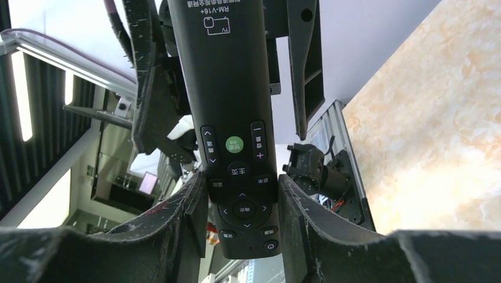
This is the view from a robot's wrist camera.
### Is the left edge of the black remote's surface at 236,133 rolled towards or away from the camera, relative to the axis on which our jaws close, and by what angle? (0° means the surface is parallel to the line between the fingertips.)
0 degrees

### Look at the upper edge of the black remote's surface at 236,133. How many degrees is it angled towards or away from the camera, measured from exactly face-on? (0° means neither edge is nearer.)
towards by 20 degrees

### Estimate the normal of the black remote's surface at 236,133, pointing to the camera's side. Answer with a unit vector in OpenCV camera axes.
x=0.00, y=0.37, z=-0.93

